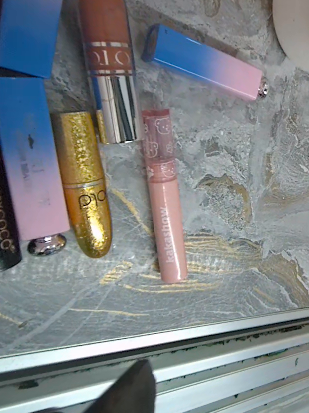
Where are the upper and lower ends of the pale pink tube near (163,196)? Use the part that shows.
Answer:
(153,110) and (174,282)
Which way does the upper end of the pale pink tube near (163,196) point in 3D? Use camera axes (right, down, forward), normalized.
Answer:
x=-0.13, y=-0.94, z=-0.30
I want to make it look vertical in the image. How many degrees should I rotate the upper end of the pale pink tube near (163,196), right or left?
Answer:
turn it right by 7°
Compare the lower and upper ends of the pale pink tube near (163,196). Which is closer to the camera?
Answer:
upper
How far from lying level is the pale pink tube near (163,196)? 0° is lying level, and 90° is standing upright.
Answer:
0°
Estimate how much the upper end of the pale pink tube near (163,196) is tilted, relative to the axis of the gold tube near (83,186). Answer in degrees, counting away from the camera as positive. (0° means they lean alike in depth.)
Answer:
-2
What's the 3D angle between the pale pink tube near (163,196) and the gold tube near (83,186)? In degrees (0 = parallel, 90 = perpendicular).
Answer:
2°
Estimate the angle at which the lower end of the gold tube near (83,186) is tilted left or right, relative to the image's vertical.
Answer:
right by 11°
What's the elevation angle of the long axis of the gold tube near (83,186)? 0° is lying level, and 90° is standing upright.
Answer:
2°
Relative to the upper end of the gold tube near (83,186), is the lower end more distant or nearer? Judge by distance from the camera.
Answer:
more distant
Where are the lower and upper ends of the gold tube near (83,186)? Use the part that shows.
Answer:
(97,257) and (69,112)
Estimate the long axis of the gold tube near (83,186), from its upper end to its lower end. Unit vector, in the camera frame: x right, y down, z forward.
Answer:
x=0.15, y=0.95, z=0.27
